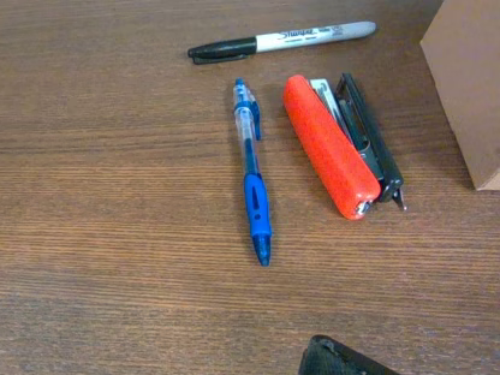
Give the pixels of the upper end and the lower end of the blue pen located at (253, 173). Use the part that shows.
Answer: (241, 77) and (263, 266)
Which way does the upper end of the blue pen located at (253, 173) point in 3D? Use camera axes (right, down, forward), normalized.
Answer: x=-0.09, y=-0.79, z=0.61
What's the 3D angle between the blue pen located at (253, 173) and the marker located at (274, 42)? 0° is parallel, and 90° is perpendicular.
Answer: 82°
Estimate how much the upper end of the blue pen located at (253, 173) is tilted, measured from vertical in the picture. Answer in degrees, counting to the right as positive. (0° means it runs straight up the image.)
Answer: -7
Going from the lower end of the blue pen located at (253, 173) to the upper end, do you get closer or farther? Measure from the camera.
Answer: farther
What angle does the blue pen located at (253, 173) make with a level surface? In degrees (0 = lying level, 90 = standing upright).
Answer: 2°
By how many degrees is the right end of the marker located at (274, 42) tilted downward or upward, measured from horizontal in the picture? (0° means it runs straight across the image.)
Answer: 9° up
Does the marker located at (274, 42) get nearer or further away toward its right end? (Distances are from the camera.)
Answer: further away
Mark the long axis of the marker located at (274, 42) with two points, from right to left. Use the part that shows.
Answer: (375, 25) and (188, 56)
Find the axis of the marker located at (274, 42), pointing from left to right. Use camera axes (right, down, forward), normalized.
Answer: x=0.97, y=-0.12, z=0.22
